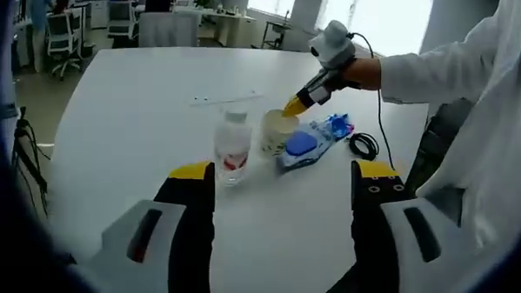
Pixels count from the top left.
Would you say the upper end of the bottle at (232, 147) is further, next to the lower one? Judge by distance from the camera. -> No
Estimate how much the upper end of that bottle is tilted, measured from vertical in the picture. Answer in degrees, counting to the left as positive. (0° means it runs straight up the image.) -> -5
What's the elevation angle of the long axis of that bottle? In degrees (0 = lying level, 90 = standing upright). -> 81 degrees
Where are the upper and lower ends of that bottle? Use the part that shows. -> (236, 109) and (230, 185)
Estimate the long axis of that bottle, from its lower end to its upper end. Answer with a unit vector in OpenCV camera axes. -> x=0.15, y=-0.81, z=-0.57
